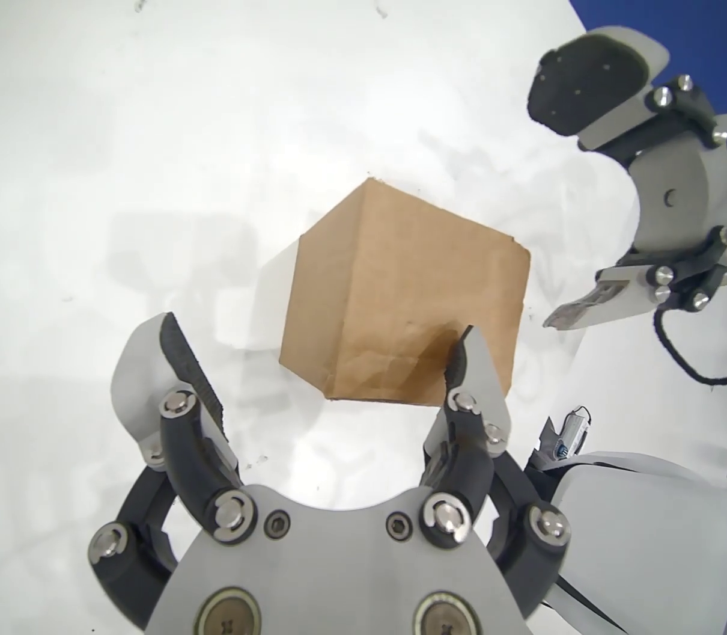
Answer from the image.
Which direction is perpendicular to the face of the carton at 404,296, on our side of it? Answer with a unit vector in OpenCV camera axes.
[0.48, 0.04, -0.88]
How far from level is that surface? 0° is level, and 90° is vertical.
2 degrees.
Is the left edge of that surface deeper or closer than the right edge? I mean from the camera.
Closer.
